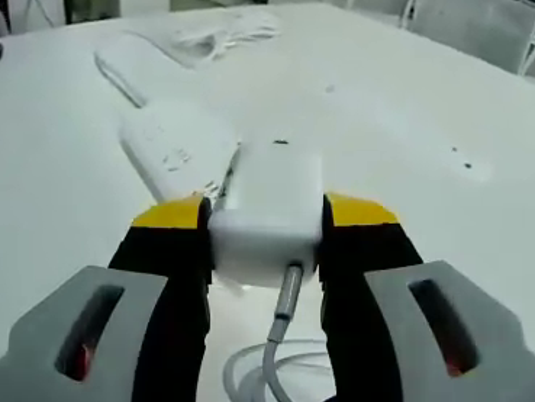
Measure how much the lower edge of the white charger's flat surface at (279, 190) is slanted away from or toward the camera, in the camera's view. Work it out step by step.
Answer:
Normal (right, down, forward): [0.13, -0.70, -0.70]
Result: toward the camera by 47°
